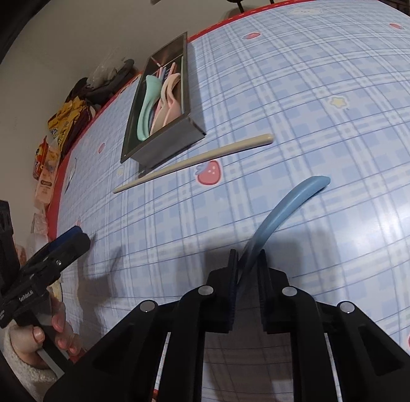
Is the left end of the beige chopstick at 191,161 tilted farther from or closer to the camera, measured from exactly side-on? Farther.
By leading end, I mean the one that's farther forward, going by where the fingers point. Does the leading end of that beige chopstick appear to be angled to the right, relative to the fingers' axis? No.
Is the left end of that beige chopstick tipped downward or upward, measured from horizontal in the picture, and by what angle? 19 degrees down.
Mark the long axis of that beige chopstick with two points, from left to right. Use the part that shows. 113,193 and 273,137
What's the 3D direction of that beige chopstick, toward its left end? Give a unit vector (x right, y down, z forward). [-0.83, 0.17, 0.53]
